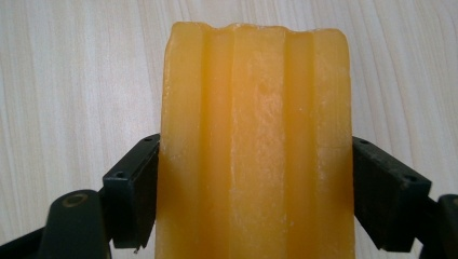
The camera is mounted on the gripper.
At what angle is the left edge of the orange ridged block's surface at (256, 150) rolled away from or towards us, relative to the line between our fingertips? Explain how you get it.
Normal (right, down, forward): [-0.01, -0.13, -0.99]
Line between the fingertips: [1.00, 0.01, 0.01]
Result: Away by 1°
